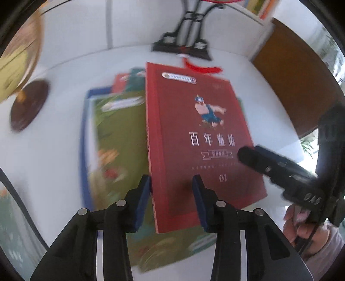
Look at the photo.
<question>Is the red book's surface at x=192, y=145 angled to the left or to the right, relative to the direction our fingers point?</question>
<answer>to the right</answer>
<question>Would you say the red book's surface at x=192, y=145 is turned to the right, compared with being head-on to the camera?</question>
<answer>yes</answer>
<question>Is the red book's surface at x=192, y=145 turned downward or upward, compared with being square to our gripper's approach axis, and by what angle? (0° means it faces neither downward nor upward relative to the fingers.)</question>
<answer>upward by 38 degrees</answer>
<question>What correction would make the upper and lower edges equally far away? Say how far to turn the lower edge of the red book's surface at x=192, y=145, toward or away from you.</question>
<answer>turn it away from me by 23 degrees</answer>
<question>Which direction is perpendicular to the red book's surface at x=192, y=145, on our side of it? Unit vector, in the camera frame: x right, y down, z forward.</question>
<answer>x=0.31, y=-0.39, z=-0.87</answer>
